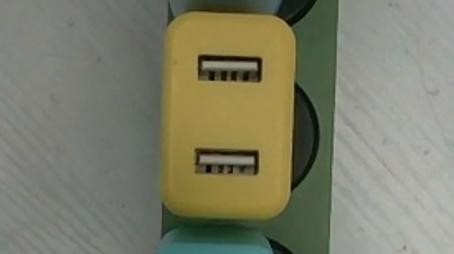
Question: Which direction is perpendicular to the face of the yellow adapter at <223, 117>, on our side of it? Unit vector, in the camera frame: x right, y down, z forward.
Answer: x=0.09, y=-0.08, z=-0.99

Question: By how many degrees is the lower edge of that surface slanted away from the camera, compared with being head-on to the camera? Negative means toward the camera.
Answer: -6

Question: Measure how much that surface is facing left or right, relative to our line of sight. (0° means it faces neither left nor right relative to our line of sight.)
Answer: Right by 5°

